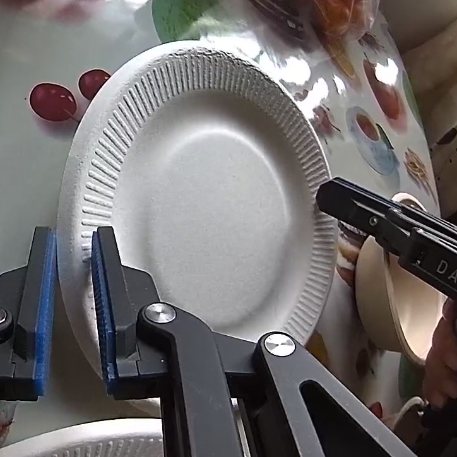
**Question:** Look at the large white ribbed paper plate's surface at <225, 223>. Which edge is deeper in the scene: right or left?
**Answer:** the right edge

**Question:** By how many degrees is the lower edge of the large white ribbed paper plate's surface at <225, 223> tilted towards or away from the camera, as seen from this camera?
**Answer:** 7° towards the camera

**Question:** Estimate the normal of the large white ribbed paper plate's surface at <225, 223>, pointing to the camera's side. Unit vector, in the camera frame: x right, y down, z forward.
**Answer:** [0.68, -0.08, -0.73]

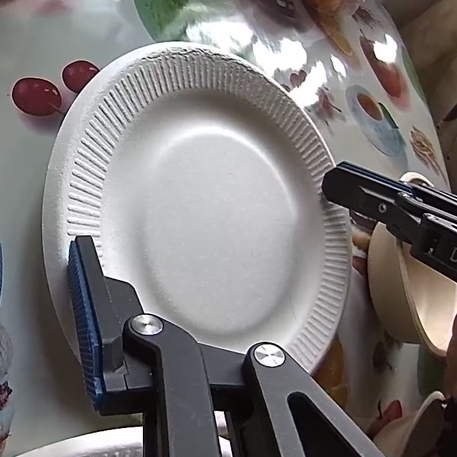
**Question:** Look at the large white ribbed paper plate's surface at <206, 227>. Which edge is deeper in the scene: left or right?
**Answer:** the right edge

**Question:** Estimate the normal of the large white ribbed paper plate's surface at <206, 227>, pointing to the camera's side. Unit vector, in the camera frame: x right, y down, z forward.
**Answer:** [0.68, -0.19, -0.71]

